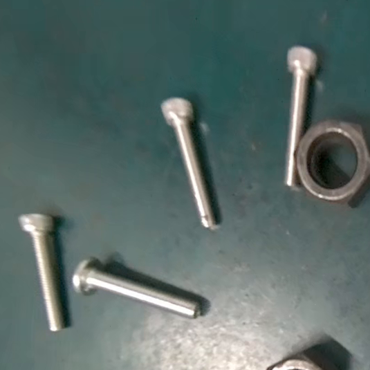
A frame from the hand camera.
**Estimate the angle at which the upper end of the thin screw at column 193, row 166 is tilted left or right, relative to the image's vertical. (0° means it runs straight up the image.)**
15 deg left

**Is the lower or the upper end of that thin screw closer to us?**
lower

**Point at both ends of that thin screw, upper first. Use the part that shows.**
column 175, row 97 and column 209, row 229

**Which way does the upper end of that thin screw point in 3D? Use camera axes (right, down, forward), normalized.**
(-0.22, -0.95, 0.21)

